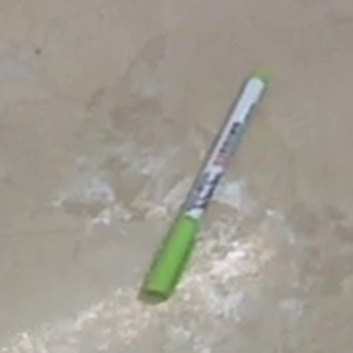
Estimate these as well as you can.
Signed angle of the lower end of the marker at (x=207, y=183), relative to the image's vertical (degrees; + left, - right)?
26
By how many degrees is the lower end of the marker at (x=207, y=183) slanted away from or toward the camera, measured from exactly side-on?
toward by 29 deg
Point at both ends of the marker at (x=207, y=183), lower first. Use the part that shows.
(x=151, y=298) and (x=259, y=75)
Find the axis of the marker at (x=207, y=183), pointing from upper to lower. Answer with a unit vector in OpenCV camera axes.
[-0.41, 0.78, -0.48]
